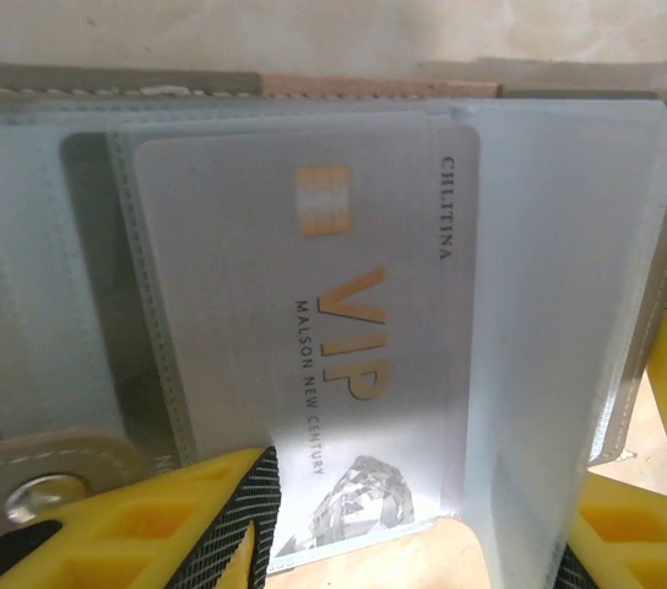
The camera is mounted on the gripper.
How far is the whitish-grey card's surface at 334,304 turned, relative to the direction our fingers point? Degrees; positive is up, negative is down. 7
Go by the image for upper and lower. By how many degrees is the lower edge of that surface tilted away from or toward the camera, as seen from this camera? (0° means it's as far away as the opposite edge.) away from the camera by 20 degrees
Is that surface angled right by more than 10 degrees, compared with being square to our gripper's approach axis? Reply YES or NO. YES
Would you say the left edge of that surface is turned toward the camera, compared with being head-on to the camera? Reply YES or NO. YES
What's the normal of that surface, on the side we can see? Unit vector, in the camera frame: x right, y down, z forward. x=0.21, y=0.31, z=-0.93
